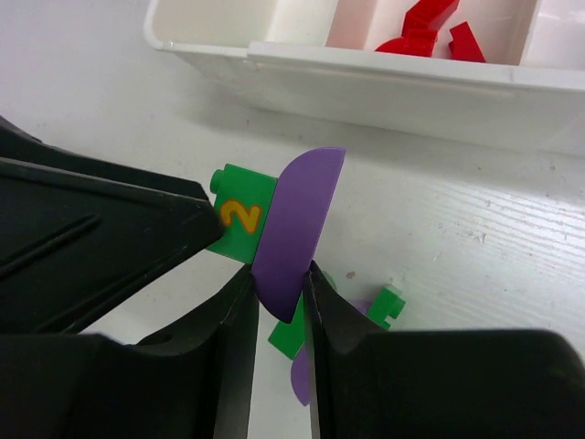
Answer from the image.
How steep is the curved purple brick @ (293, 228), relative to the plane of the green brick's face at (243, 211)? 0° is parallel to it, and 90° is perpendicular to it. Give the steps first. Ends: lower (264, 315); upper (321, 142)
Axis, upper to lower (right, down, forward): (-0.31, 0.94, 0.12)
Other normal: (-0.12, 0.07, -0.99)
Result: 1°
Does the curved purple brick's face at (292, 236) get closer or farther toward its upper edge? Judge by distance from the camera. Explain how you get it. Normal (right, down, forward): (-0.04, 0.13, -0.99)
Result: closer
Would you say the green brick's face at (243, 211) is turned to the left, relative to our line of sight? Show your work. Normal (right, down, forward): (-0.12, 0.07, -0.99)
Result: yep
